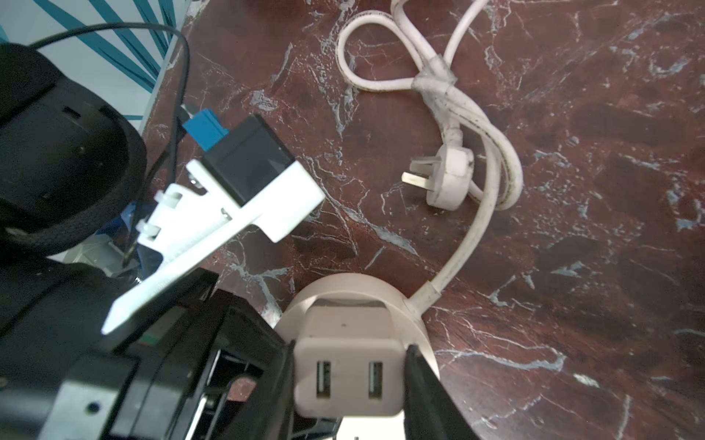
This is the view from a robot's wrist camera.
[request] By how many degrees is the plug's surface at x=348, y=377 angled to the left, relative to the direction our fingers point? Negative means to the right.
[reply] 2
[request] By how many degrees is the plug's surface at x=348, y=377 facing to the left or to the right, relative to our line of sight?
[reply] 1° left
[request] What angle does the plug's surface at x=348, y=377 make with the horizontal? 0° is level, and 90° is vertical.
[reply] 15°
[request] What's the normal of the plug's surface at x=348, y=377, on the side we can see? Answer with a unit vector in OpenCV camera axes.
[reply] (-0.01, -0.08, -1.00)
